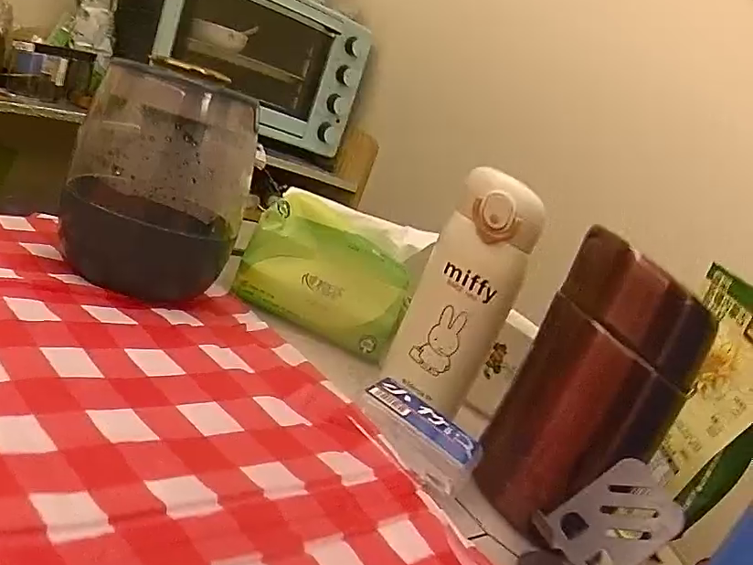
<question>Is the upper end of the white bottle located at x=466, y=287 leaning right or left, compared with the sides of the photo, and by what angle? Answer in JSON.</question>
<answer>{"direction": "right", "degrees": 22}</answer>
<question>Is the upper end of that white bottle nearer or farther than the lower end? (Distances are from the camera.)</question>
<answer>Nearer</answer>
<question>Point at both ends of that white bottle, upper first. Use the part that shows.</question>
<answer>x=508, y=175 and x=416, y=397</answer>
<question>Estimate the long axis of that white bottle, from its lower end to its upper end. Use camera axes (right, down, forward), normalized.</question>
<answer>x=0.39, y=-0.90, z=-0.22</answer>
